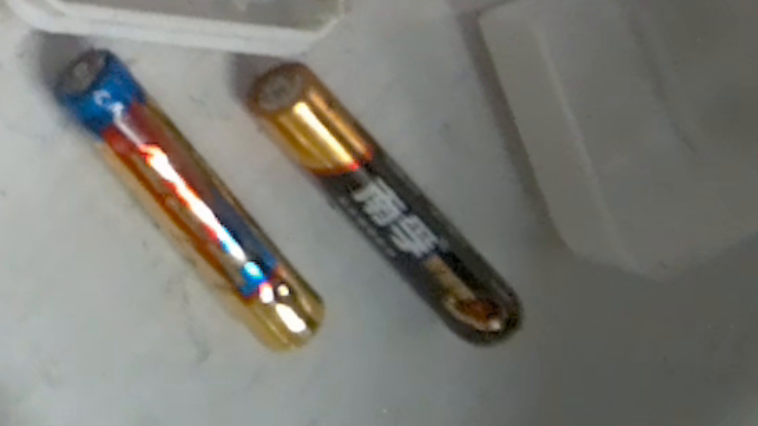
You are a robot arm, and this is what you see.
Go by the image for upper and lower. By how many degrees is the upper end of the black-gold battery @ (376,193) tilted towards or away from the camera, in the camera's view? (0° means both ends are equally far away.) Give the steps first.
Ends: upper (264,74); lower (509,335)
Axis, lower to upper (right, down, forward): x=-0.54, y=-0.61, z=-0.58
Result: 35° towards the camera
